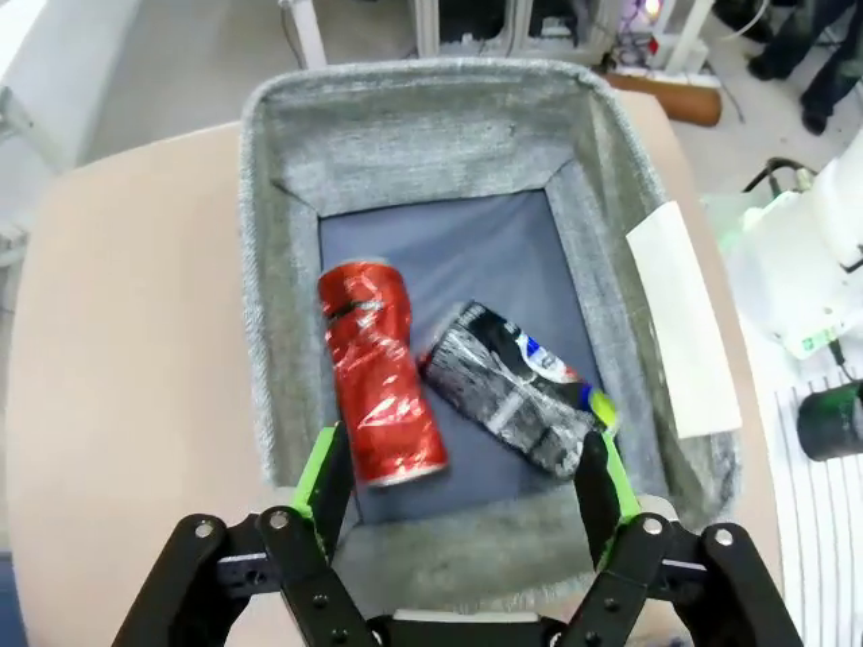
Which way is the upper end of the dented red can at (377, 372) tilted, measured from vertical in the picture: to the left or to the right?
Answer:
Left.
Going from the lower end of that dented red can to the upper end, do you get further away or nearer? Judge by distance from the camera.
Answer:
Further away.
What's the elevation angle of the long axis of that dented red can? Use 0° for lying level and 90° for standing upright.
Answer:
0 degrees.
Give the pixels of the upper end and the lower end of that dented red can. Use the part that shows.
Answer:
(354, 261) and (402, 482)
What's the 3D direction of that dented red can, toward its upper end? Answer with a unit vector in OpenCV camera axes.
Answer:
[-0.24, -0.92, 0.30]
